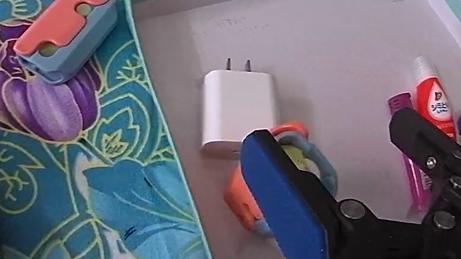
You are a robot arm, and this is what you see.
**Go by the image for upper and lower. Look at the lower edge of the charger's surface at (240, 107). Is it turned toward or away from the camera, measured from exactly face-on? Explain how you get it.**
Normal (right, down, forward): x=0.22, y=-0.39, z=-0.89
Result: toward the camera

